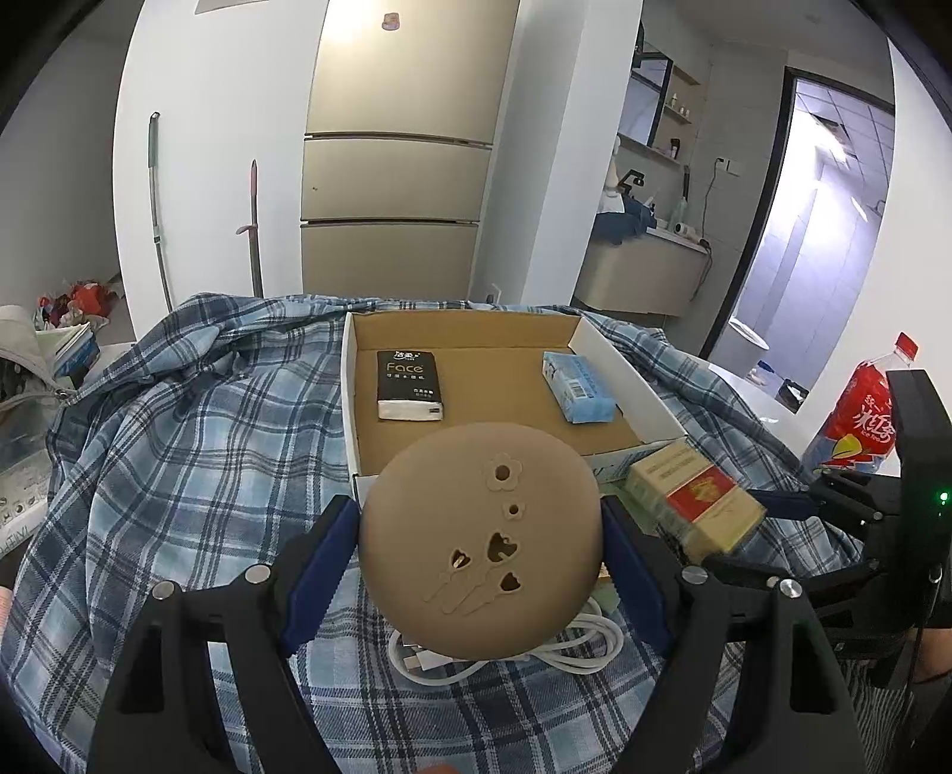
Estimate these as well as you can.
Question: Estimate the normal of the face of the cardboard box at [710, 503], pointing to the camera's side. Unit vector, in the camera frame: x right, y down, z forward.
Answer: (-0.04, -0.84, -0.54)

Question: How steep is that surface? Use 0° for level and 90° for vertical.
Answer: 12°.

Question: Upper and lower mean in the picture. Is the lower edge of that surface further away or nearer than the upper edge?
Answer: Nearer.

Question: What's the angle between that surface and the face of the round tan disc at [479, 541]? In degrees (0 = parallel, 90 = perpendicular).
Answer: 21°.

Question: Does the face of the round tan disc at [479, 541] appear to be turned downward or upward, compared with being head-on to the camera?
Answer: Upward.

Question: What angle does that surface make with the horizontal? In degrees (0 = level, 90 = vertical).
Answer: 21°.

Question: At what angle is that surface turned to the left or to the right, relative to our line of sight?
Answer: 3° to the left.

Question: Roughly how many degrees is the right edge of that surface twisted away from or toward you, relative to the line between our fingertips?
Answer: 4° toward me.

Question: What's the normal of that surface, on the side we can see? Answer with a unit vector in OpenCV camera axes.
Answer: (-0.06, -0.60, -0.80)

